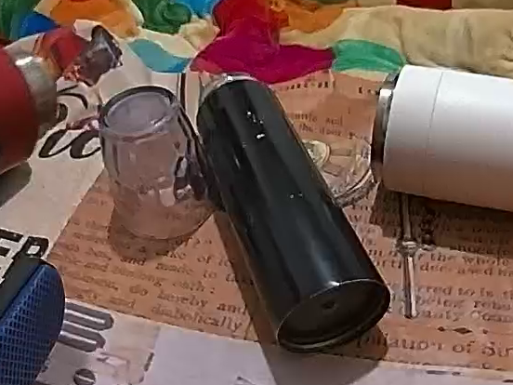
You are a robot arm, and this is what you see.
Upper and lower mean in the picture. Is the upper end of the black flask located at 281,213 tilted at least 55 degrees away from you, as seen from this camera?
No
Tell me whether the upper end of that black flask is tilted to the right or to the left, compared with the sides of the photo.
Left
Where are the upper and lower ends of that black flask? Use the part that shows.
222,79 and 343,345
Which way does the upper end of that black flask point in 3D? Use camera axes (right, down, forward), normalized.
(-0.28, -0.67, 0.69)
